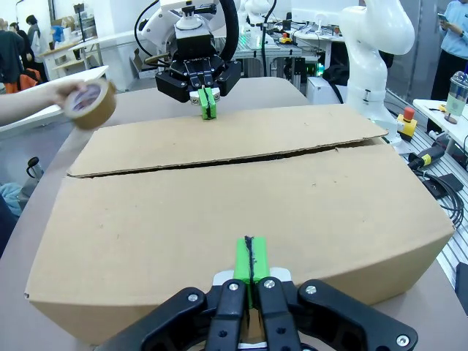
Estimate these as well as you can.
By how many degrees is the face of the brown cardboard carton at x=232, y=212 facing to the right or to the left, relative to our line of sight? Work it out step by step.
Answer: Normal (right, down, forward): [-0.04, -0.78, -0.63]
Result: to the left by 4 degrees
